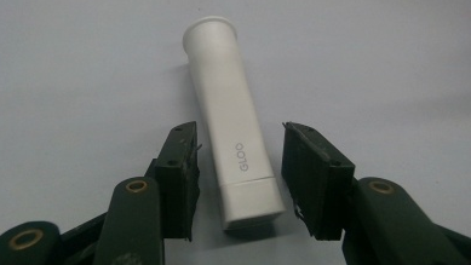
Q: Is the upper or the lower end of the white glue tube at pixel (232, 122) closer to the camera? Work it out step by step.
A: Ends: upper (205, 17); lower (257, 224)
Axis, lower to upper (right, down, forward): x=-0.22, y=-0.86, z=0.46
Result: The lower end
